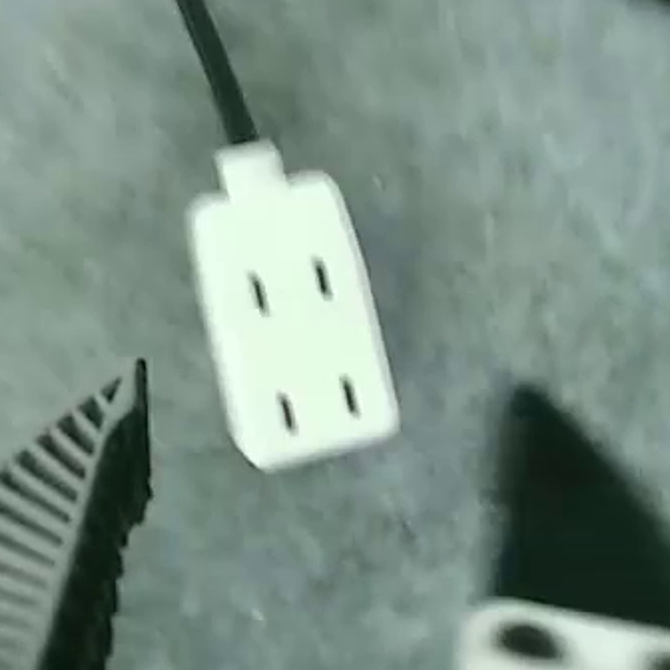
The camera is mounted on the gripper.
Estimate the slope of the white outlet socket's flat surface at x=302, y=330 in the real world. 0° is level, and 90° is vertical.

1°

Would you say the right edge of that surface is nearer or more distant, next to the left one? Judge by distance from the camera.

more distant

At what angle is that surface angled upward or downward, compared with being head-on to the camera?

5° down

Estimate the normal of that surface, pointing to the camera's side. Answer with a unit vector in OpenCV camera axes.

(0.20, 0.10, -0.98)

